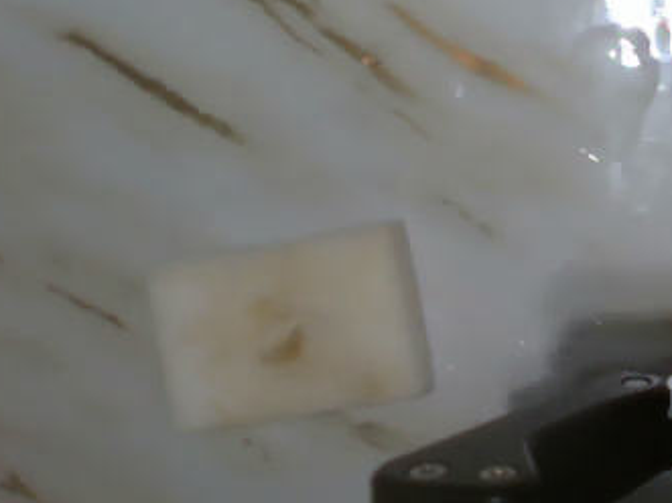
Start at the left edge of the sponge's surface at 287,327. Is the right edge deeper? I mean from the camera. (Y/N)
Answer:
N
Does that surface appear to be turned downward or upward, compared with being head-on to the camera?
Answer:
downward
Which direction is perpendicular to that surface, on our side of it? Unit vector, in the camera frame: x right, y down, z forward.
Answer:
(-0.29, 0.10, -0.95)
